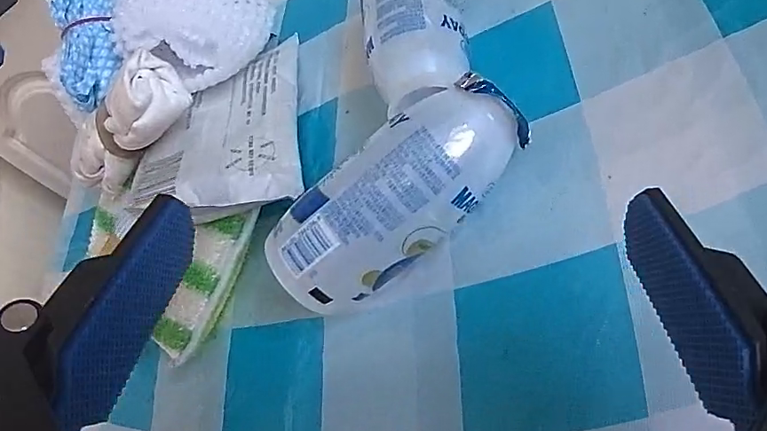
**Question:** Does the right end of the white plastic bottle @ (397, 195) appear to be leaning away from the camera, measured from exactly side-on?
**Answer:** no

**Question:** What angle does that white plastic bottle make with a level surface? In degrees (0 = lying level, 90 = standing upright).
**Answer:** 2 degrees

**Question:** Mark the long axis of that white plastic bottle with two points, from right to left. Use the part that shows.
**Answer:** (505, 96) and (286, 290)

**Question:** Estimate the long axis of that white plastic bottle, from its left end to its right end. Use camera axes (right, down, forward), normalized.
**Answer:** x=0.73, y=-0.65, z=-0.20

